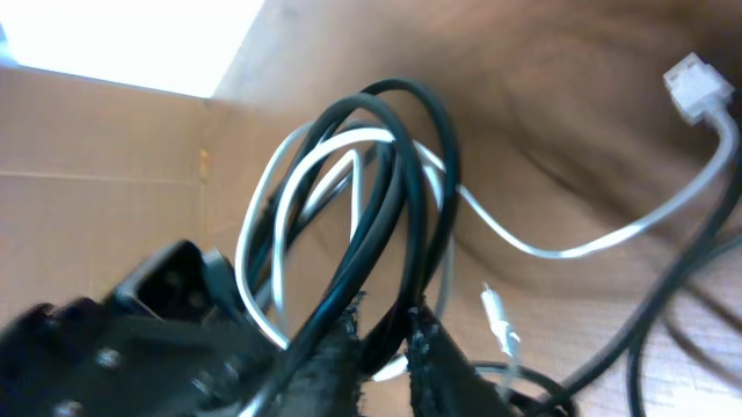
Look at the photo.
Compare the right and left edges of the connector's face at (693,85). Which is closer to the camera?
The right edge

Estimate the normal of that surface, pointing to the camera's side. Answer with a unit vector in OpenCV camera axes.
x=-0.81, y=-0.04, z=-0.58

